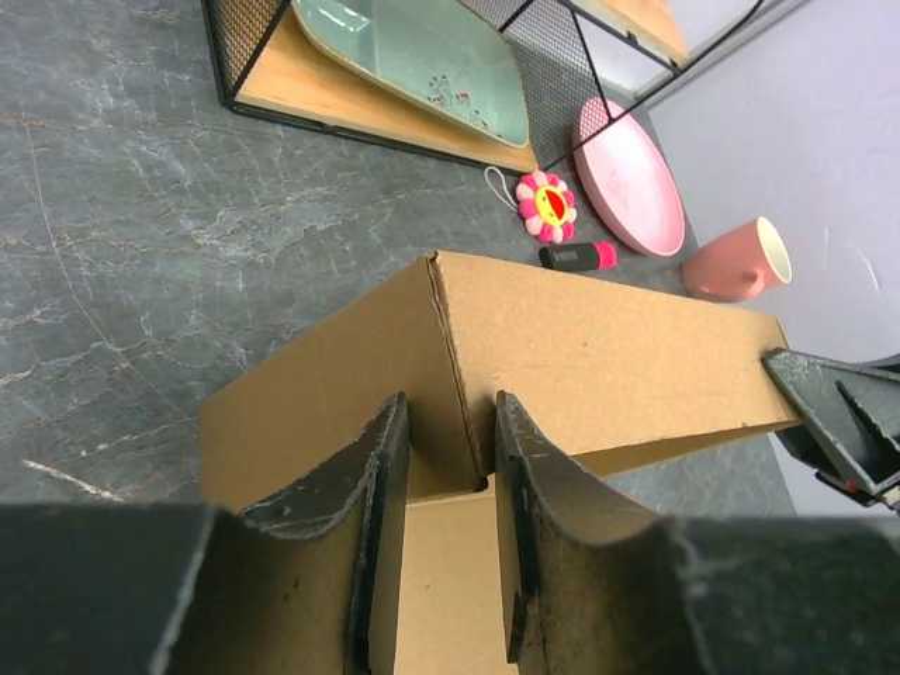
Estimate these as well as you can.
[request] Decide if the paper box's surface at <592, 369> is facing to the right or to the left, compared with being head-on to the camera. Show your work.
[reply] Normal (right, down, forward): [0.65, -0.27, -0.71]
Result: To the right
